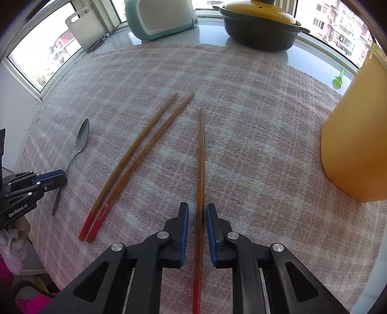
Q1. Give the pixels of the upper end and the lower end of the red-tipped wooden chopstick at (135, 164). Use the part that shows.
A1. (194, 93) and (88, 242)

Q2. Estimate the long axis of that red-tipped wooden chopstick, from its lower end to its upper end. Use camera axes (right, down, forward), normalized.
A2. [0.57, -0.79, 0.24]

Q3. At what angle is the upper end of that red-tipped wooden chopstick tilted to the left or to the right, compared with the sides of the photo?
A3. Right by 36 degrees

